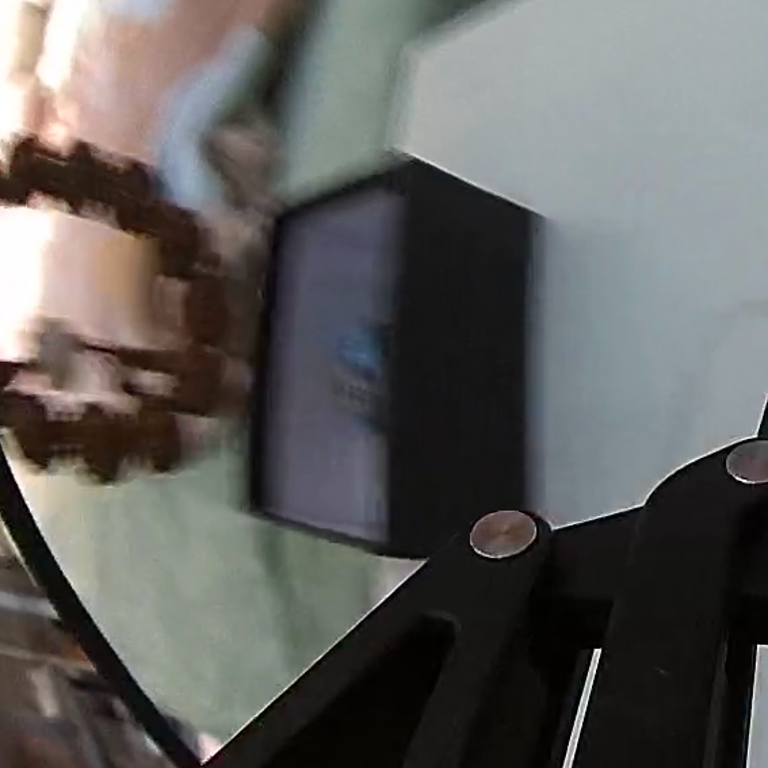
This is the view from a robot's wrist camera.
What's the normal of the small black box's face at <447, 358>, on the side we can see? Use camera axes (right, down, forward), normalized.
x=0.53, y=-0.04, z=-0.85
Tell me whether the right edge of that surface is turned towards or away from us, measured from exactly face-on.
Away.
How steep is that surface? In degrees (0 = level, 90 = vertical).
88 deg.
